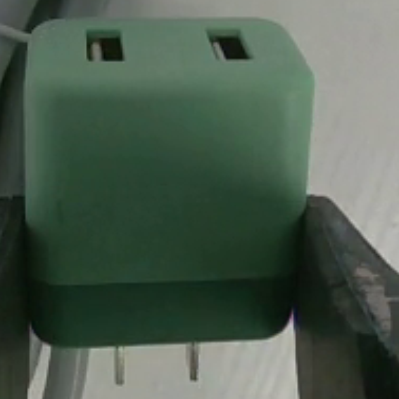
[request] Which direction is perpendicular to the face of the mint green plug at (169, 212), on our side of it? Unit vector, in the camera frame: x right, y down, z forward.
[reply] (0.12, 0.43, -0.90)
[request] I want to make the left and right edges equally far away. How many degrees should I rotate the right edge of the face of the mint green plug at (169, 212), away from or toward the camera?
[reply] Turn it toward the camera by 6°
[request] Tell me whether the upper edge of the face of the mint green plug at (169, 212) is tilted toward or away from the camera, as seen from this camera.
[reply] Toward the camera
